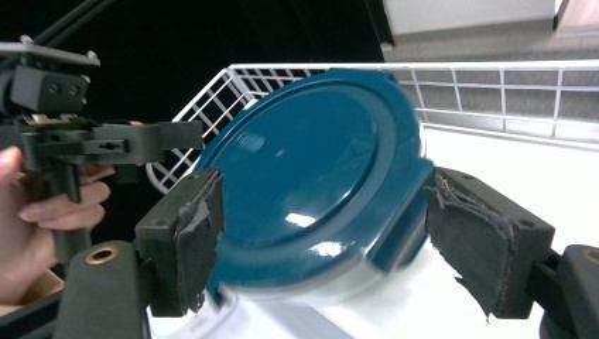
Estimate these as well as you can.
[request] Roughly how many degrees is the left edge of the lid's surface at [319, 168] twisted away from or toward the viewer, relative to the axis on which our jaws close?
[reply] 29 degrees away.
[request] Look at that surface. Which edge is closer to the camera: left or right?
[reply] Right.
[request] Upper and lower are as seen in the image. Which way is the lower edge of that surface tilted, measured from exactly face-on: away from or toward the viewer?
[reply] Toward.
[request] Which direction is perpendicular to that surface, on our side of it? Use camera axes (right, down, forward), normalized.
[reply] [-0.48, -0.57, -0.67]
